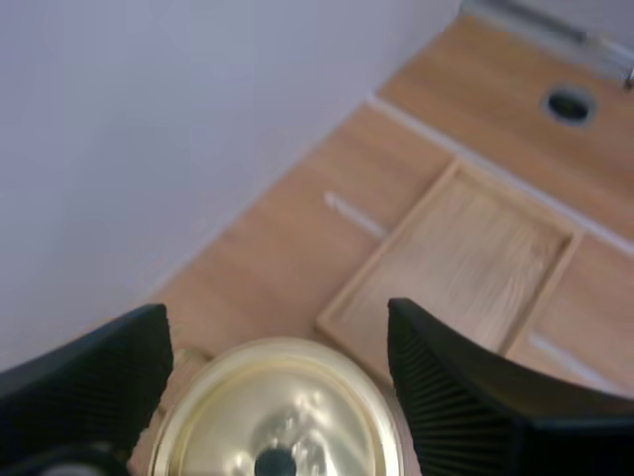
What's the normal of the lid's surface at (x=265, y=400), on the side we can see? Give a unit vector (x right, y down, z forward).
[0.01, -0.51, -0.86]
